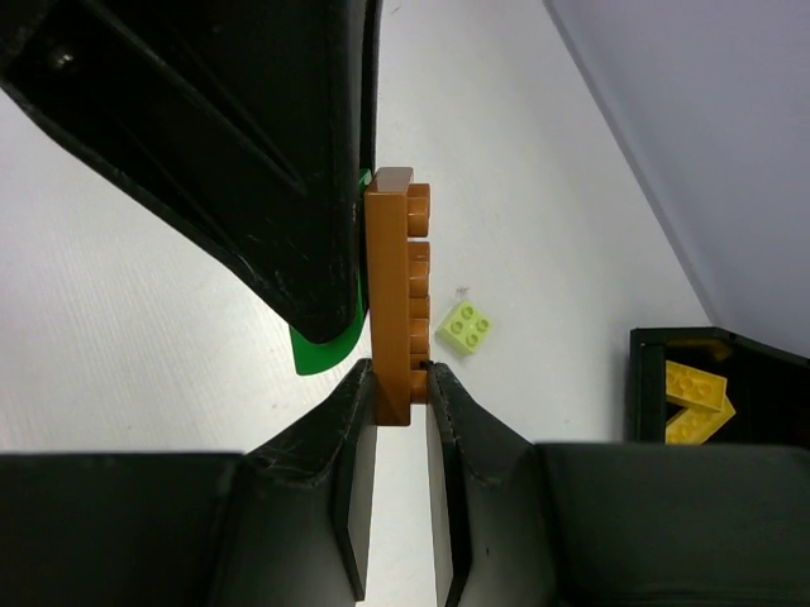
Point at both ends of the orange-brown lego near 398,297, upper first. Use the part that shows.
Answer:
394,168 and 403,425
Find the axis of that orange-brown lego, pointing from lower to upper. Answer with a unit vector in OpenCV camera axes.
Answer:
(-0.03, -0.94, -0.34)
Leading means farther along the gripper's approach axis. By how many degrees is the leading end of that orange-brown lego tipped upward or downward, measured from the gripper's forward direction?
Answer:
61° upward
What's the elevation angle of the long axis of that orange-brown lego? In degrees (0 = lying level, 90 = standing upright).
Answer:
33°
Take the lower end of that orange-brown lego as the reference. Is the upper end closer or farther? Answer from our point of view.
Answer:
closer
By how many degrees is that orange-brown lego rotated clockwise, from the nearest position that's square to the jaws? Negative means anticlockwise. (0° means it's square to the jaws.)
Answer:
-1
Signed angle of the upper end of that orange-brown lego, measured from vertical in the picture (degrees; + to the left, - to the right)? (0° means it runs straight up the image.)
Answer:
2
